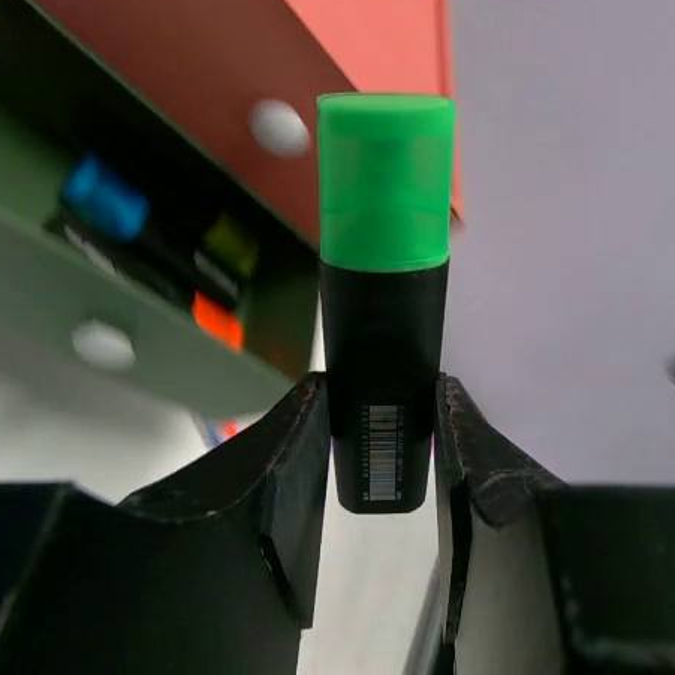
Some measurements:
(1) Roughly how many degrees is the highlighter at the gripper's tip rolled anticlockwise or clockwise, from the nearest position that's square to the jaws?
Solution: clockwise by 1°
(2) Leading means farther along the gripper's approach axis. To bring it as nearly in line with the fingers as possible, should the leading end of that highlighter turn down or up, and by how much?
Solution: turn it down by 69°
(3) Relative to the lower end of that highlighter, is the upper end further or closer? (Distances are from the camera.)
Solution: closer
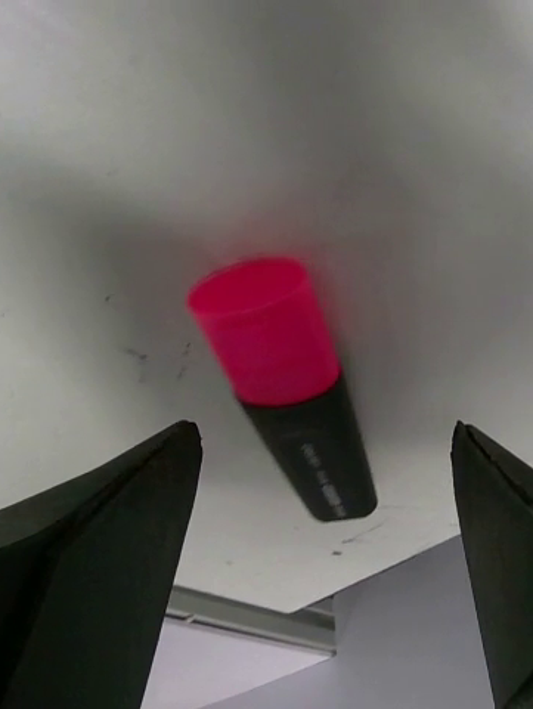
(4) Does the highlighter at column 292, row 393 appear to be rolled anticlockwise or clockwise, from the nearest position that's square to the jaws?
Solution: anticlockwise
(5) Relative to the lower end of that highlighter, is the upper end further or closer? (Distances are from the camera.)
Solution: closer
